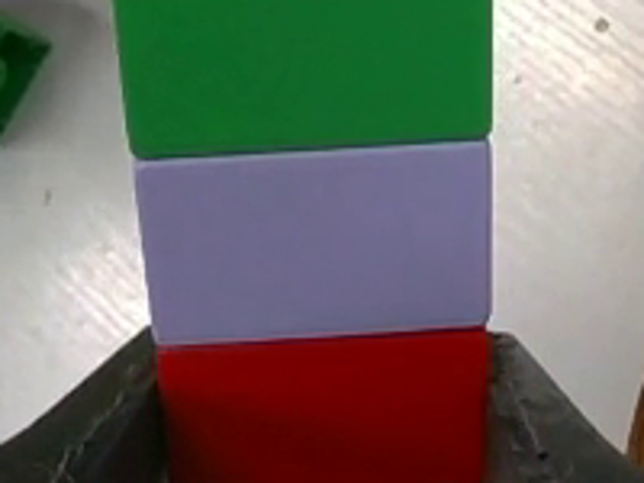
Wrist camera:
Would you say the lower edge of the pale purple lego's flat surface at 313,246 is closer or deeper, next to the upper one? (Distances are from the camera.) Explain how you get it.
Normal (right, down, forward): (0.01, 0.49, -0.87)
Result: Deeper.
